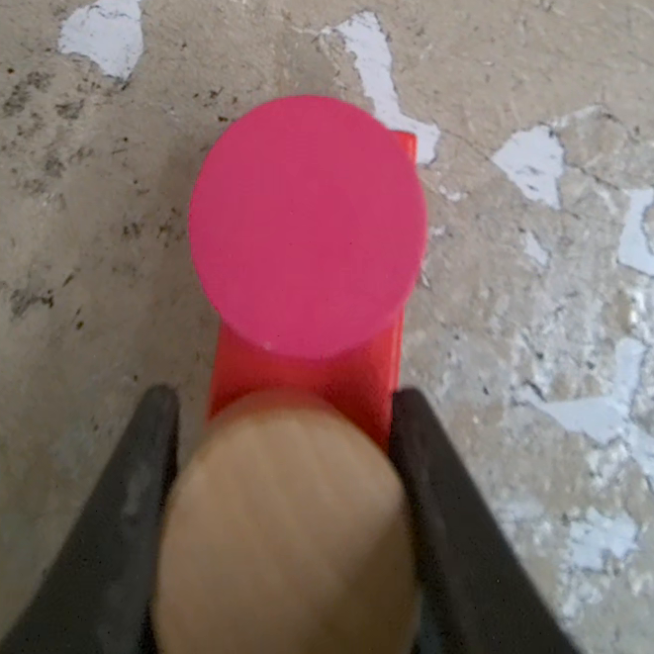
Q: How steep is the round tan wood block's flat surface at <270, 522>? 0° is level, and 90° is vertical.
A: 11°
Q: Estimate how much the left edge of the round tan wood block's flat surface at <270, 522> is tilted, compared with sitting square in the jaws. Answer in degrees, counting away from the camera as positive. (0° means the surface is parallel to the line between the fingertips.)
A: 0
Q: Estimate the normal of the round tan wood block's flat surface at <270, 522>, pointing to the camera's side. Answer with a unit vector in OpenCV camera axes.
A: (0.07, -0.04, -1.00)
